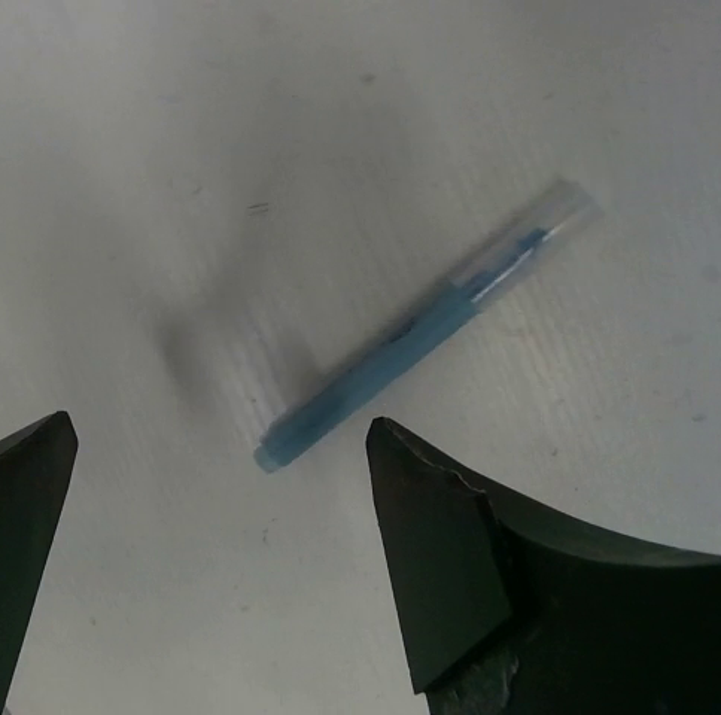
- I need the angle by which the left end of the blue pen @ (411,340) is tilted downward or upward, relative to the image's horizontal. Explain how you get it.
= Ends: left (260,465); right (586,194)
Result: 40 deg down
